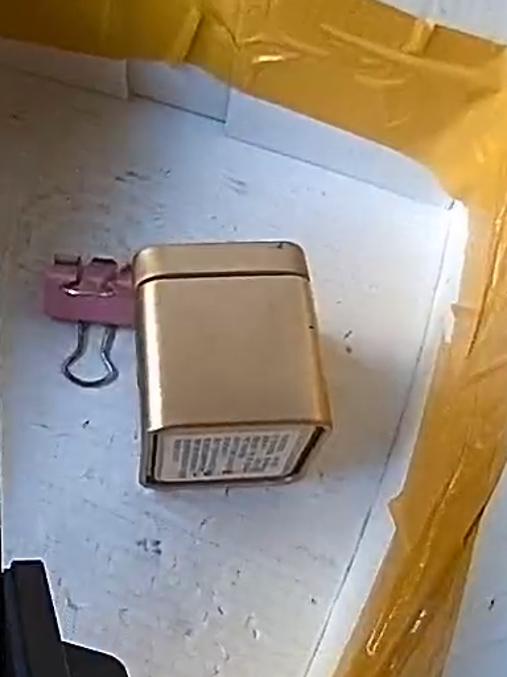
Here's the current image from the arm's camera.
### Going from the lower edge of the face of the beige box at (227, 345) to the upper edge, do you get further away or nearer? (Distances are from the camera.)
further away

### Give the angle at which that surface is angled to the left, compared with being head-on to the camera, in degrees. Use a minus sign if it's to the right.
-8

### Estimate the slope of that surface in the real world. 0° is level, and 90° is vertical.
3 deg

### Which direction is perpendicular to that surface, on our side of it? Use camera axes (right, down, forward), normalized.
x=0.15, y=-0.42, z=-0.90

